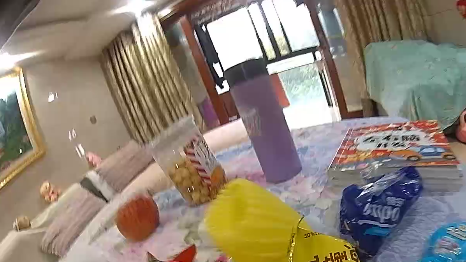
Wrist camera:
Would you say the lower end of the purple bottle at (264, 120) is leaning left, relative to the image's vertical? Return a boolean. false
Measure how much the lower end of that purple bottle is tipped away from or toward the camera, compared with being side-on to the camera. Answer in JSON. {"direction": "away", "degrees": 7}
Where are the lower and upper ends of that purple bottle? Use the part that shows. (286, 180) and (243, 62)
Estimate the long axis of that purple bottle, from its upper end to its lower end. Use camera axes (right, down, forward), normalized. (0.38, 0.92, 0.11)
